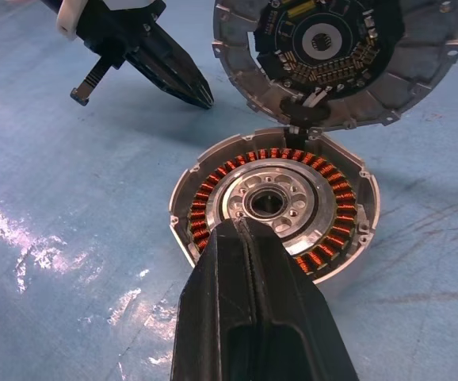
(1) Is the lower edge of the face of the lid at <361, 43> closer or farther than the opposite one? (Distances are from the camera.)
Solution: farther
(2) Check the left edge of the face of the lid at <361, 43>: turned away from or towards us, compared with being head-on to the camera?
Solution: away from us
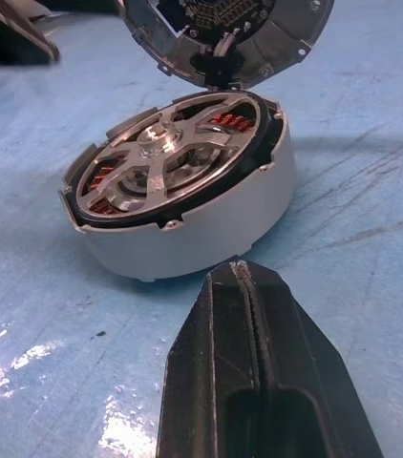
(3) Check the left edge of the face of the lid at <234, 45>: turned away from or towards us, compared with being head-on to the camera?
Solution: away from us
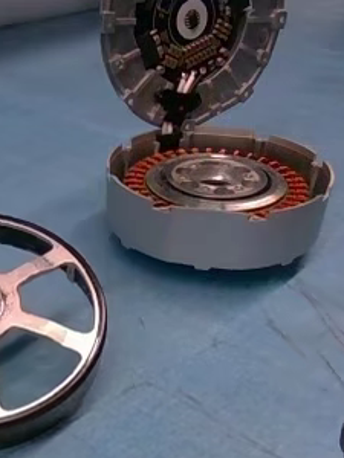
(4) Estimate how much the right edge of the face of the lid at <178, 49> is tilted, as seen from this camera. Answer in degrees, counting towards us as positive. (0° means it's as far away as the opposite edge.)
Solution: -12
